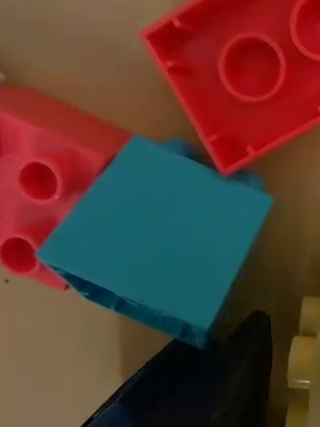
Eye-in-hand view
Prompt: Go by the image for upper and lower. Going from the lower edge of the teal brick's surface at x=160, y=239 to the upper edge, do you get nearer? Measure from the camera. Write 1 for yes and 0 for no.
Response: 0

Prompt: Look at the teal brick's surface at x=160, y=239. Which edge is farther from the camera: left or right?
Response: left

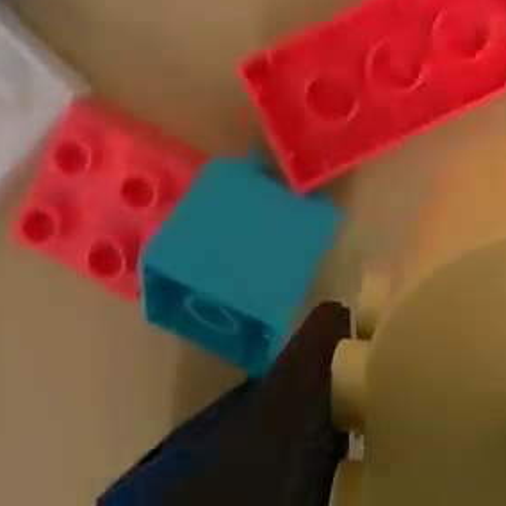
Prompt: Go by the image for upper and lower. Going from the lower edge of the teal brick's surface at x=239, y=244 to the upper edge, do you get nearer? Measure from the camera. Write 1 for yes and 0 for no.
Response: 0

